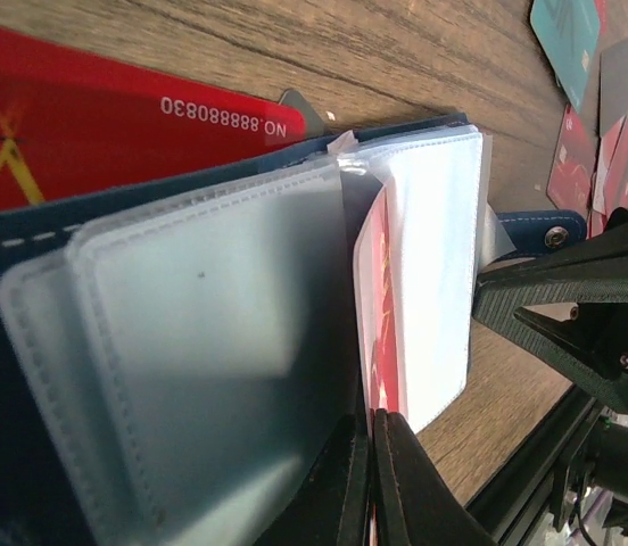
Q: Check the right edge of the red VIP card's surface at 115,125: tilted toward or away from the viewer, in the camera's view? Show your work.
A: Normal (right, down, forward): (0.69, 0.15, -0.71)
Result: away
